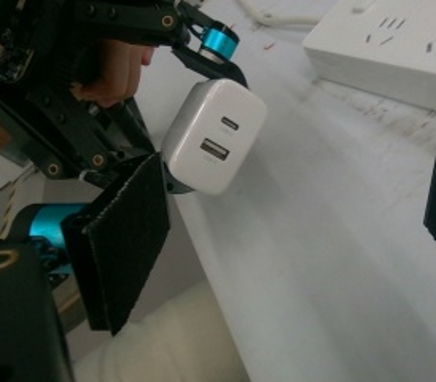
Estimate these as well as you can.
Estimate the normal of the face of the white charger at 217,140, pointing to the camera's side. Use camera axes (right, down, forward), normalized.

x=0.21, y=0.26, z=-0.94

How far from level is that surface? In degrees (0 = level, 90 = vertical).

71 degrees

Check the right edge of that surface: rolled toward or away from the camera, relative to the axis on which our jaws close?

Away

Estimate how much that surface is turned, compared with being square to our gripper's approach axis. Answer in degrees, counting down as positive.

-2

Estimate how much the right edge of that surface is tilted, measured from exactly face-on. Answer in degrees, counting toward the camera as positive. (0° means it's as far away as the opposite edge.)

-12

